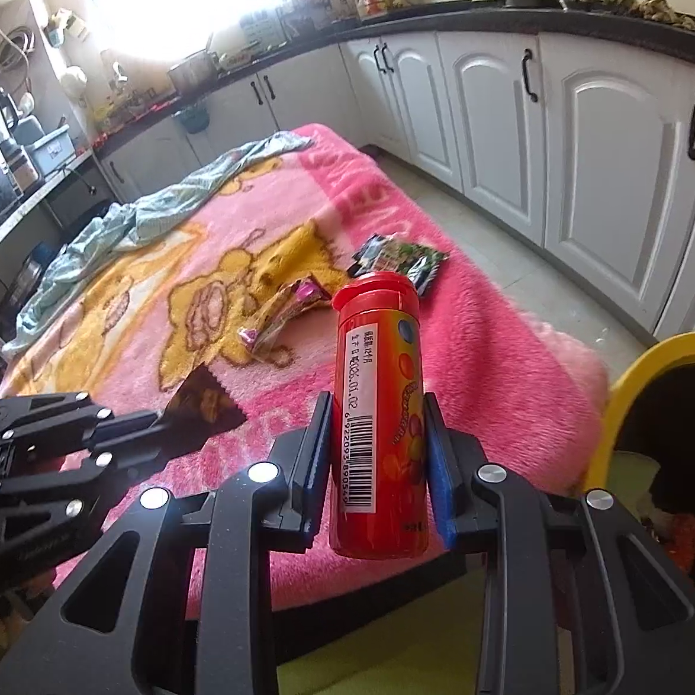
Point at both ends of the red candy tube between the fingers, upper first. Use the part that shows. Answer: (374,272) and (381,560)
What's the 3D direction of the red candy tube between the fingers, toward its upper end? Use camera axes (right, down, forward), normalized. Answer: x=0.02, y=-0.92, z=0.39
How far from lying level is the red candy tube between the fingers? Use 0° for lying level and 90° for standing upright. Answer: 14°
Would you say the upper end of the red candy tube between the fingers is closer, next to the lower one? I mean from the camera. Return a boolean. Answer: False
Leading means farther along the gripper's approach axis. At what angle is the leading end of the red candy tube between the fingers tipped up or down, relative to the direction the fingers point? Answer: 47° up
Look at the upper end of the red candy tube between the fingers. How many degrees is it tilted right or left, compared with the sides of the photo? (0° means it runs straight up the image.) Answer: 1° left
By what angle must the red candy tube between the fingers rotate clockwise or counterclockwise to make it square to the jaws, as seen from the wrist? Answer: Turn it 2° clockwise
